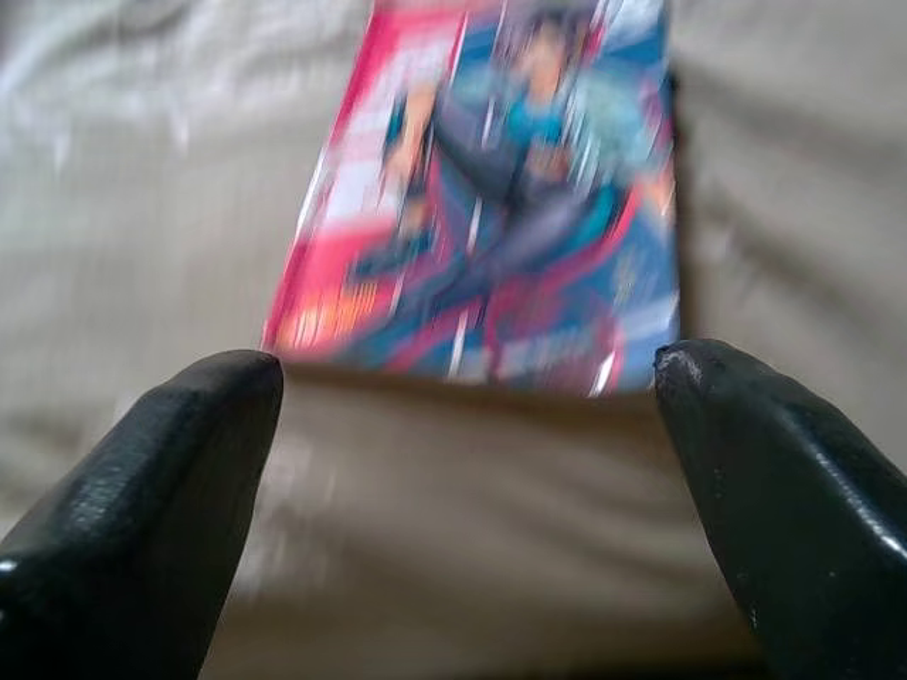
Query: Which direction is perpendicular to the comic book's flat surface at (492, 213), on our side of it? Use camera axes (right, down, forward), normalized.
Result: (-0.15, -0.38, -0.91)
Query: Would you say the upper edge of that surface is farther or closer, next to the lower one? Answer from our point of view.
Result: farther
